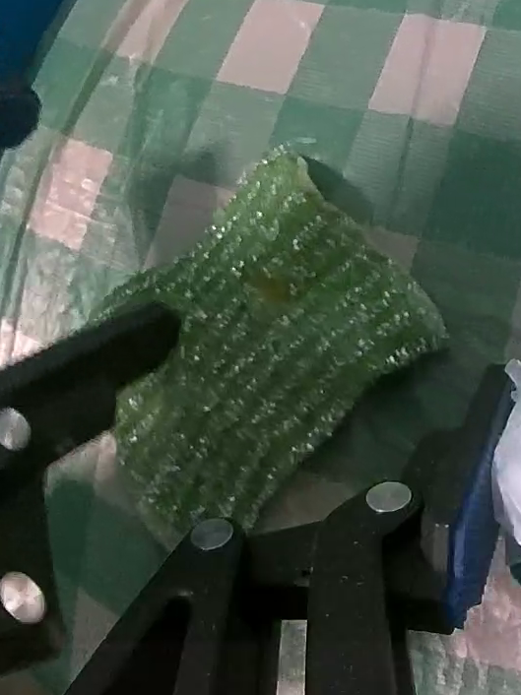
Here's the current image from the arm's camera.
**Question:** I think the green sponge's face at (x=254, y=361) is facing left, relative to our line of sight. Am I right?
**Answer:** yes

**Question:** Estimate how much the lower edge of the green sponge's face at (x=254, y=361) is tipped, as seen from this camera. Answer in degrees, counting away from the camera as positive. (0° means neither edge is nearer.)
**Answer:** -6

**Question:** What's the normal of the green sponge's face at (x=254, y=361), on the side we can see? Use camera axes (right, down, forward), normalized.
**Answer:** x=-0.43, y=-0.12, z=-0.90

